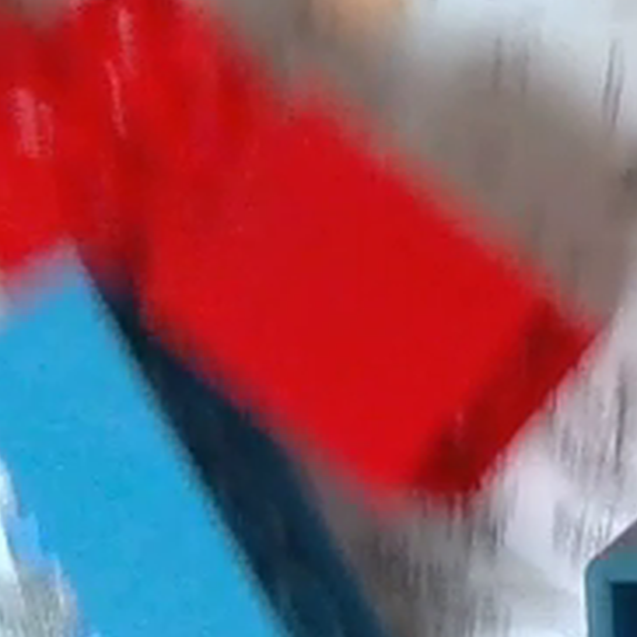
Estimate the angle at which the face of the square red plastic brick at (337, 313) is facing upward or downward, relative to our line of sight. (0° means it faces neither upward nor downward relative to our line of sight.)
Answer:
up by 10 degrees
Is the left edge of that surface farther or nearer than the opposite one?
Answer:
farther
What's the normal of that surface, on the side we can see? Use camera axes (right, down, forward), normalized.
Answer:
x=-0.39, y=-0.16, z=-0.91
